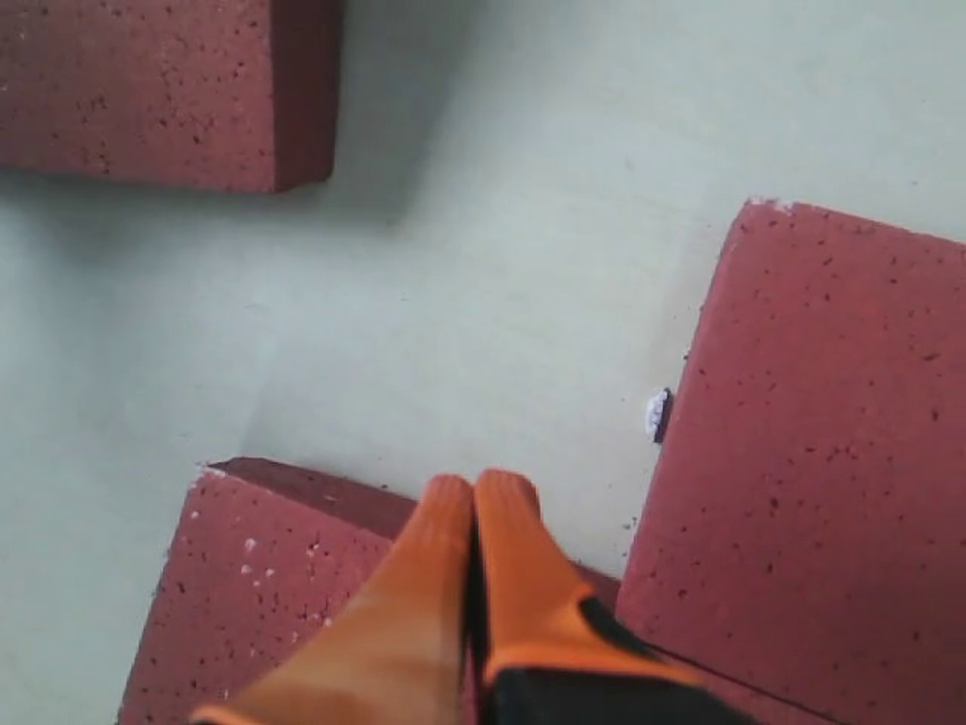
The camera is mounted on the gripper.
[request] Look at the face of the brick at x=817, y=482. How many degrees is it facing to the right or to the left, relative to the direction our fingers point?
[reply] left by 15 degrees
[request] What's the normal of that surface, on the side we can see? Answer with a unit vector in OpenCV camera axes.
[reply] x=-0.21, y=-0.01, z=-0.98
